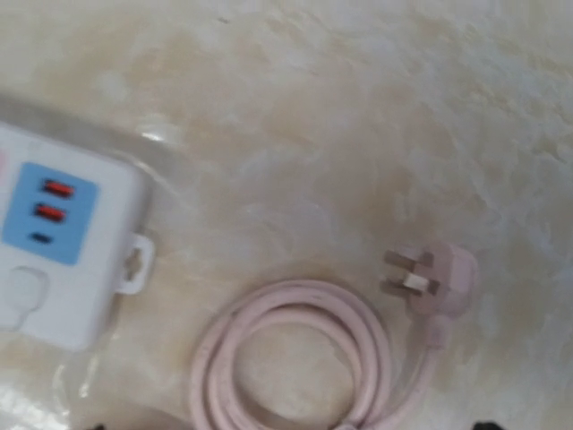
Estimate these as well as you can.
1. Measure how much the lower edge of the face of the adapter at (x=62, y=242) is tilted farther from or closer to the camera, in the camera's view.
Closer by 1 degree
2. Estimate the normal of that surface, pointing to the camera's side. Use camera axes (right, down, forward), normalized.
x=0.22, y=-0.07, z=-0.97
